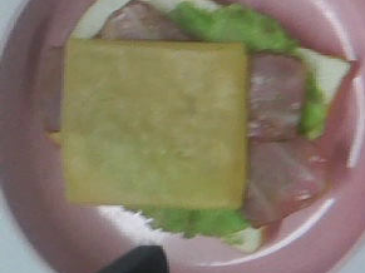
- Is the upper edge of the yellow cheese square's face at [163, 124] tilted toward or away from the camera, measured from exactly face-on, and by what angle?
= toward by 6 deg
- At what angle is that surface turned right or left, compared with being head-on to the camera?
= left by 17 deg
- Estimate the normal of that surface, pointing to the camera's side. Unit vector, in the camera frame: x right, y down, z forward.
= (-0.26, 0.11, -0.96)
